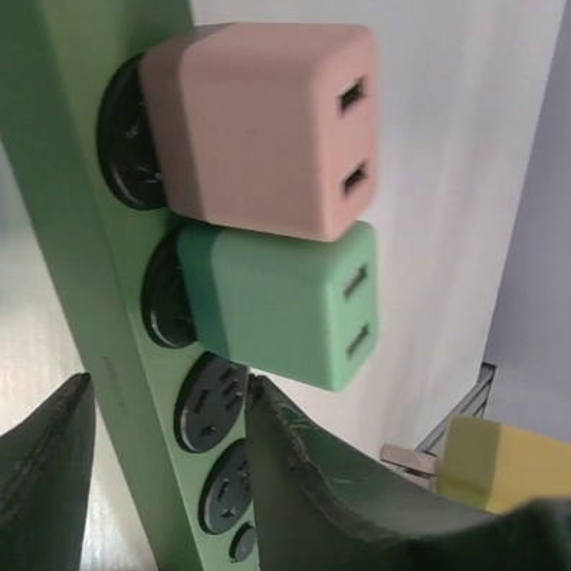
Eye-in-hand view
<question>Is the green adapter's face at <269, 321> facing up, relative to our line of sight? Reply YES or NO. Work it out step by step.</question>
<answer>Normal (right, down, forward): (-0.47, 0.54, -0.69)
Result: NO</answer>
